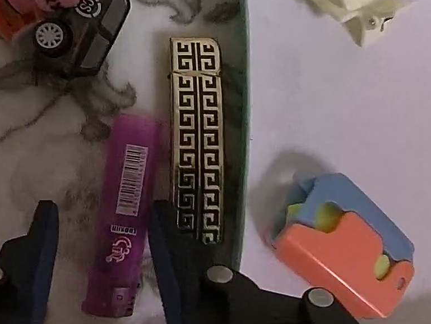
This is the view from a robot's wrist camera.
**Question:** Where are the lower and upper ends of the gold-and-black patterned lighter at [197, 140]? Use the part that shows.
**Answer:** [196, 244] and [192, 36]

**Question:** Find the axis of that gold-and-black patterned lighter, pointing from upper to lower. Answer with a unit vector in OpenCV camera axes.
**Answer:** [0.02, 0.99, -0.10]

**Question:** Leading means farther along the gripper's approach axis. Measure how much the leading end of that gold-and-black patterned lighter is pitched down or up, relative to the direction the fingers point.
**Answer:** 63 degrees up

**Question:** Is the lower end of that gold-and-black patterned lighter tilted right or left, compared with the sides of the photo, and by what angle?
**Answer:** 1 degree right

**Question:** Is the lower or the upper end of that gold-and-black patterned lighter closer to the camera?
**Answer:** the lower end

